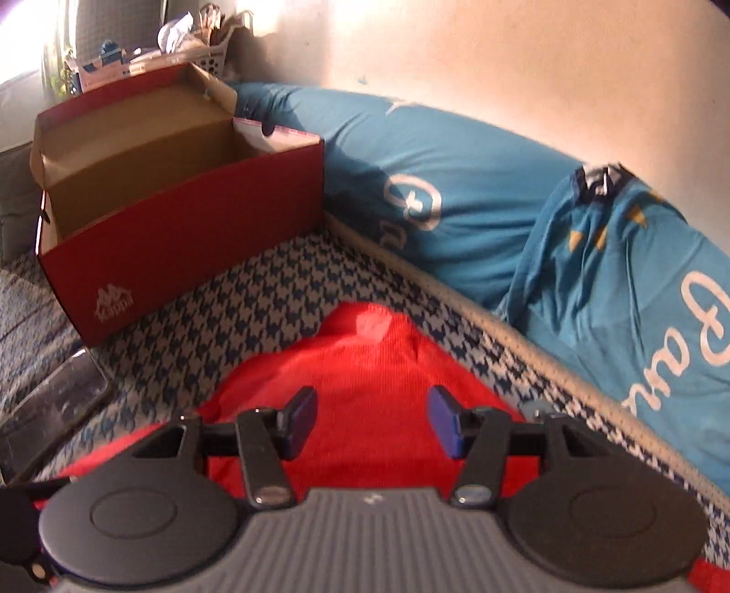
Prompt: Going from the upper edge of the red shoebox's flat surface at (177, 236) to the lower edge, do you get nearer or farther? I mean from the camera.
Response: Farther

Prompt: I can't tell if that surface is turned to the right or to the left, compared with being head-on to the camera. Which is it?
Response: Right

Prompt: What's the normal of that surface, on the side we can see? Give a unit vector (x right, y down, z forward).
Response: (0.73, 0.51, -0.46)

